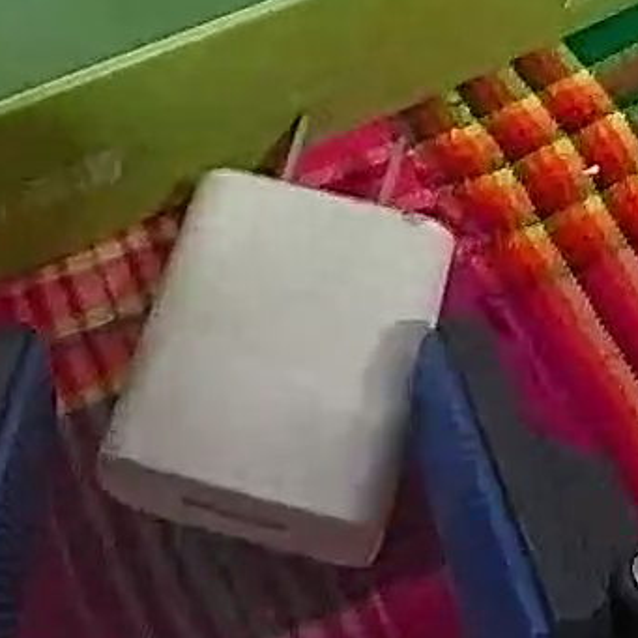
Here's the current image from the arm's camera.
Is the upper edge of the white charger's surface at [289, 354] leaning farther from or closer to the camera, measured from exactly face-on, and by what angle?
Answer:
23° farther
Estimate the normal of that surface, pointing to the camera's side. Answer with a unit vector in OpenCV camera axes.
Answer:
x=0.09, y=-0.42, z=-0.90
